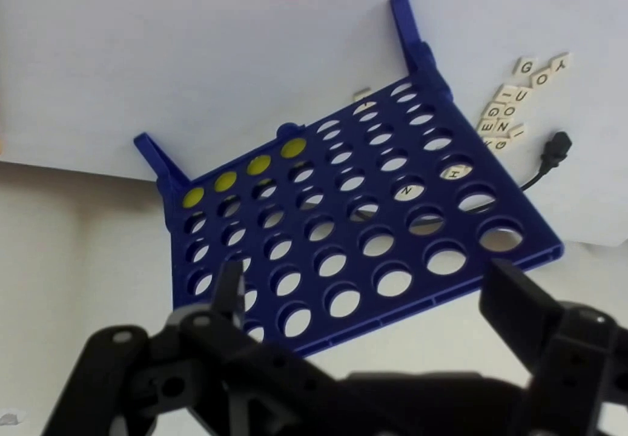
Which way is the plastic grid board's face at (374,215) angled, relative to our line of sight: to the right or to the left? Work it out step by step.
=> Normal (right, down, forward): x=-0.36, y=-0.53, z=-0.77
Result: Left
